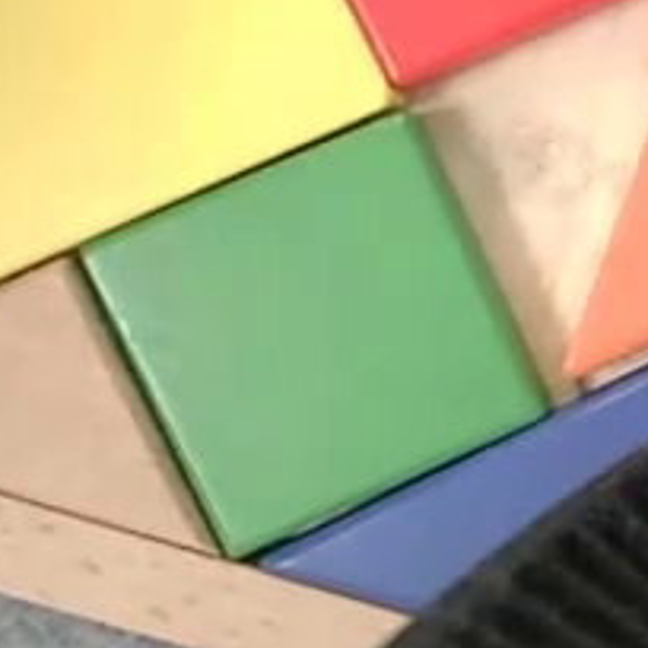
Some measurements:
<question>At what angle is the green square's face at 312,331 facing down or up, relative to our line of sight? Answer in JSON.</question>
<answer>{"direction": "down", "degrees": 6}</answer>
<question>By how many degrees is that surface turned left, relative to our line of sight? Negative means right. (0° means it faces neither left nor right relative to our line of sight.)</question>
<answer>14</answer>
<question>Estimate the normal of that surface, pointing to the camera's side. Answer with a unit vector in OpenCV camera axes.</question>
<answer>[-0.24, 0.10, -0.97]</answer>
